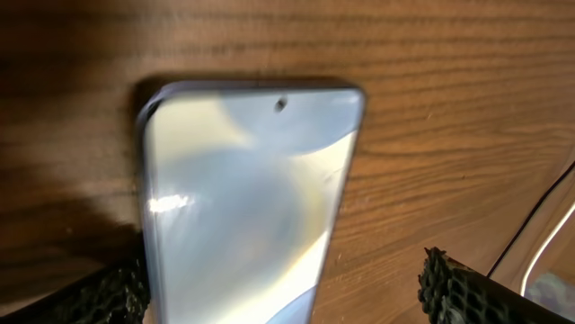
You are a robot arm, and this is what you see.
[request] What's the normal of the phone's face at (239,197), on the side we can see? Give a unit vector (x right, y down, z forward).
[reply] (0.55, 0.42, -0.72)
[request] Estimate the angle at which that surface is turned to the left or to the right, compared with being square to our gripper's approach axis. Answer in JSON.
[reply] {"direction": "right", "degrees": 34}
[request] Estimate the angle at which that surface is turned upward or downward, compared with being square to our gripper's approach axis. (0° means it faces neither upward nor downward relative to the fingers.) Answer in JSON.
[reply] {"direction": "down", "degrees": 4}
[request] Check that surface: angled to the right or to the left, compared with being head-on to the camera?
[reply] right
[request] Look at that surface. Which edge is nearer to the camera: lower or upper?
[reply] upper
